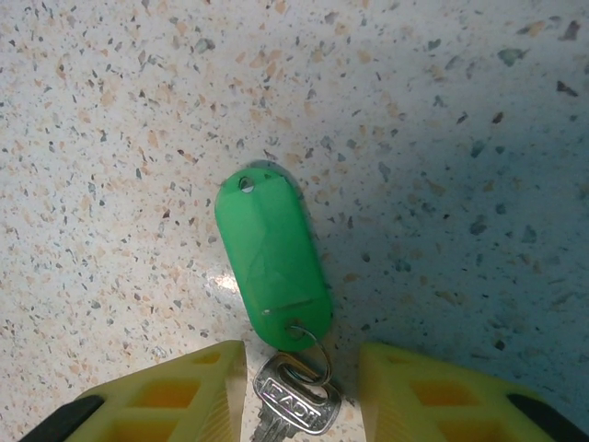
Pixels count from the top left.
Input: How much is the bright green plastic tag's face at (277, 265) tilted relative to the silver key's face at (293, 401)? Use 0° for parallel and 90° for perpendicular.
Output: 17 degrees
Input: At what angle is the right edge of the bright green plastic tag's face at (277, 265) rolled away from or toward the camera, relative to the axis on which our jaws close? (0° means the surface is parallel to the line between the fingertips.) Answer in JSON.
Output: {"direction": "toward", "degrees": 6}
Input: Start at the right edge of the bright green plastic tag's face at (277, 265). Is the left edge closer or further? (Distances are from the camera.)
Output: Further
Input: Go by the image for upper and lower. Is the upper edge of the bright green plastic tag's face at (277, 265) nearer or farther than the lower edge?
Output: Nearer
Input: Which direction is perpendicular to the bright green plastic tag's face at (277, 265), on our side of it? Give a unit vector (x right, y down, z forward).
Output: [-0.11, 0.08, -0.99]
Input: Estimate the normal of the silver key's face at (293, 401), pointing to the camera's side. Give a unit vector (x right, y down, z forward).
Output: [-0.37, 0.17, -0.91]
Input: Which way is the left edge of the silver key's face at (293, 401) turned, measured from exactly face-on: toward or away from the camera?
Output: Away
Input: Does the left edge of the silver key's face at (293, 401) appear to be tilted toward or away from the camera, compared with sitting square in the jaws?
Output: Away
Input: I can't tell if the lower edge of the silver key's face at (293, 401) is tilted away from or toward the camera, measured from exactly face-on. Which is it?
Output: Away
